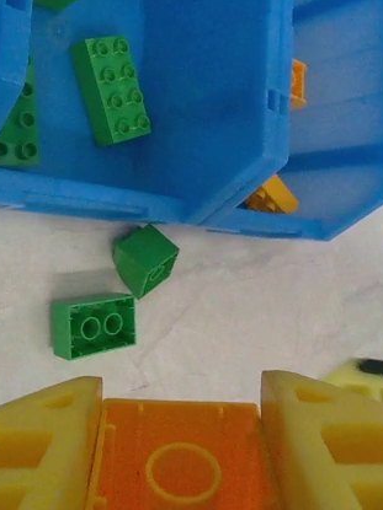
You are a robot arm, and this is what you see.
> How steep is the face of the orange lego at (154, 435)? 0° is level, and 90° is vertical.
52°
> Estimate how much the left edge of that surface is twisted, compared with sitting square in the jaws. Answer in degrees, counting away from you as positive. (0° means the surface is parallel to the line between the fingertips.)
-4
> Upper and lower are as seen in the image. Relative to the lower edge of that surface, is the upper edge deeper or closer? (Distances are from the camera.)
deeper
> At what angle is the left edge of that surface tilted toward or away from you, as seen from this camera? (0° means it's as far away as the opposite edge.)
toward by 2°
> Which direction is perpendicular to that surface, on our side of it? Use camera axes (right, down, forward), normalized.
(0.09, -0.57, -0.81)
